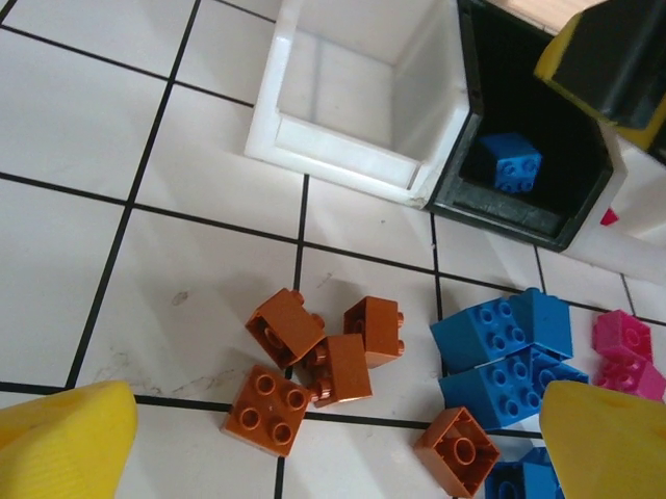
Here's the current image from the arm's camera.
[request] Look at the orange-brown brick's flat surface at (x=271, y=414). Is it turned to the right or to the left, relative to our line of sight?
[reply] right
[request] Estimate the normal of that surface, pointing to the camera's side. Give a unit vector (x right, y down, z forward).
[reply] [0.33, -0.45, -0.83]
